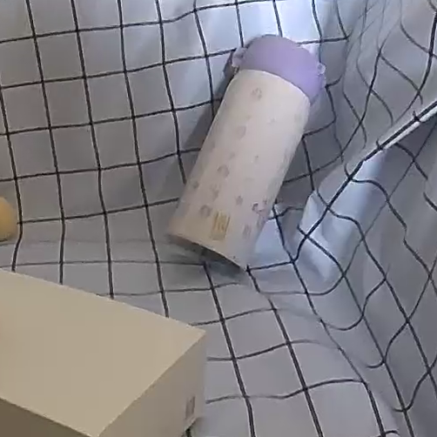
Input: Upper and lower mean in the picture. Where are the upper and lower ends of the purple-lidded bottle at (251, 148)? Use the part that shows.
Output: (289, 40) and (210, 258)
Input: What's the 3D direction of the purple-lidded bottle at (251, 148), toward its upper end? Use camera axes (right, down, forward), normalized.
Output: [0.35, -0.90, 0.24]
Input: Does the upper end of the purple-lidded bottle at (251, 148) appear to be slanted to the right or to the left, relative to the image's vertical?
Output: right
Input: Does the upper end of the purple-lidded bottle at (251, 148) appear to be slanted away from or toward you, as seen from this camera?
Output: away
